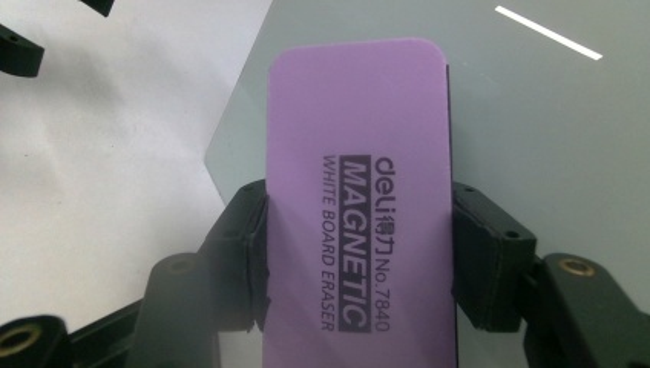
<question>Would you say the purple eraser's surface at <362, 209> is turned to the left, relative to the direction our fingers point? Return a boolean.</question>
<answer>True</answer>
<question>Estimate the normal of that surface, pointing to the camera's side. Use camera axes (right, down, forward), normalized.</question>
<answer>(-0.16, -0.15, -0.97)</answer>
